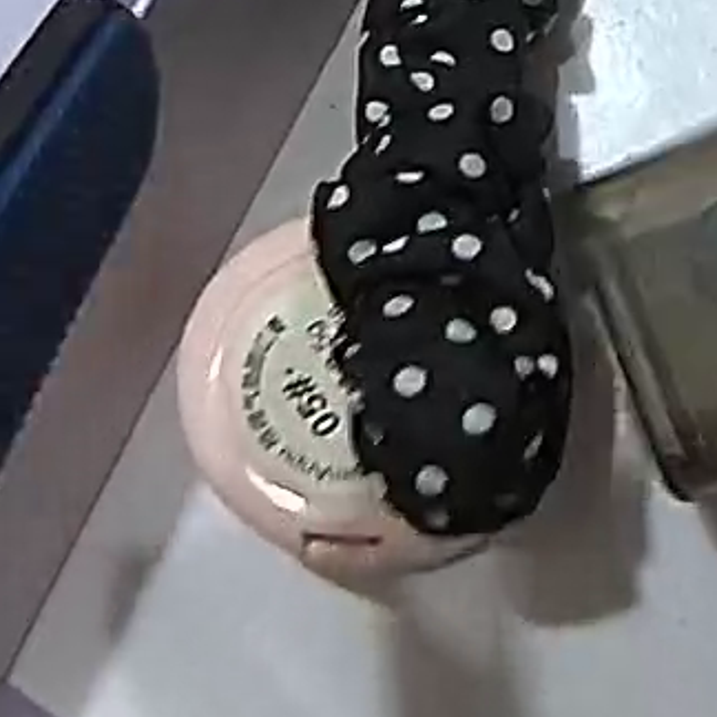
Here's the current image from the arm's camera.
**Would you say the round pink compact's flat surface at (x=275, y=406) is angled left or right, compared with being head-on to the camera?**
Left.

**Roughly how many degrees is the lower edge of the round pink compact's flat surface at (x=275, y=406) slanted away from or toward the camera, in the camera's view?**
Toward the camera by 3 degrees.

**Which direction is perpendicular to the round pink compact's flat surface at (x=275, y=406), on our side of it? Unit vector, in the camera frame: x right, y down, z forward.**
[-0.26, -0.08, -0.96]

